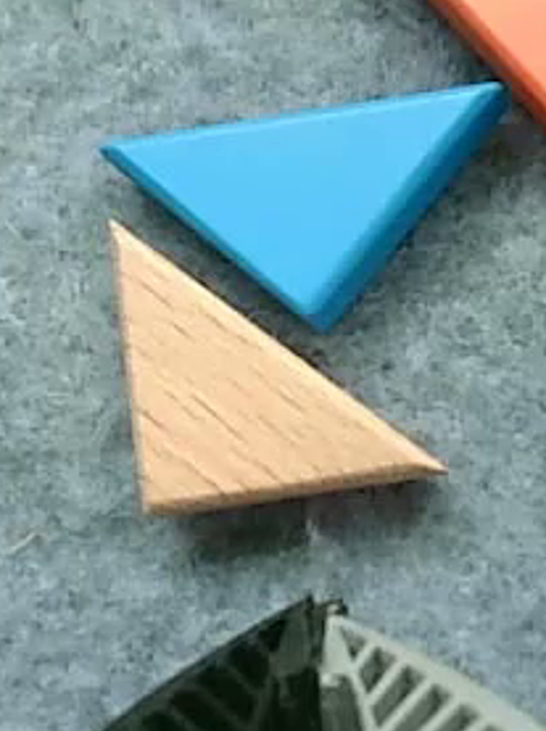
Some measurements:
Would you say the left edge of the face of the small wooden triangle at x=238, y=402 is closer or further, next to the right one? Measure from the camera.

further

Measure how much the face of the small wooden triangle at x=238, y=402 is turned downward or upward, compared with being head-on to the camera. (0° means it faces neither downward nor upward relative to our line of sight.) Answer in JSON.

{"direction": "up", "degrees": 8}

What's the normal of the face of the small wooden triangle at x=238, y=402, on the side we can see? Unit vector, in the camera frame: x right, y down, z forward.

[-0.23, -0.16, -0.96]

